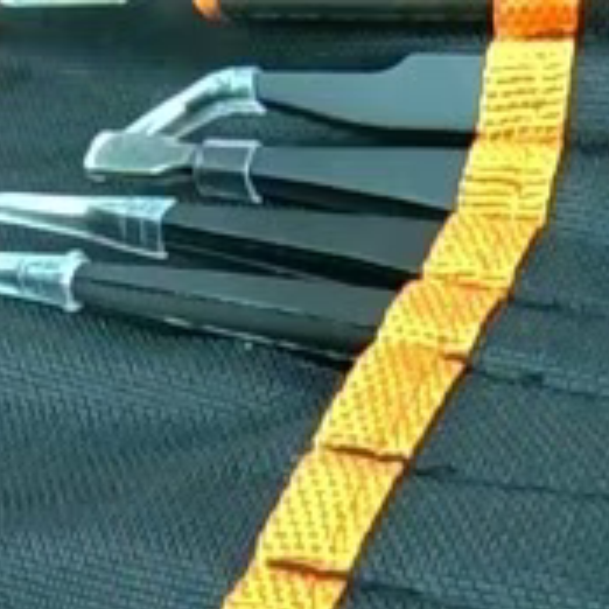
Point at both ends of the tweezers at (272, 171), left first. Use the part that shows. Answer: (85, 155) and (460, 188)
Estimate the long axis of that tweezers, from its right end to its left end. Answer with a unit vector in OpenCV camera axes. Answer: x=-0.92, y=-0.13, z=0.37
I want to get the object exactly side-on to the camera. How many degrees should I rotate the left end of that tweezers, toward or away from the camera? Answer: turn it 24 degrees toward the camera
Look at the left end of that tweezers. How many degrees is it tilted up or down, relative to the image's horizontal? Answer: 5 degrees up
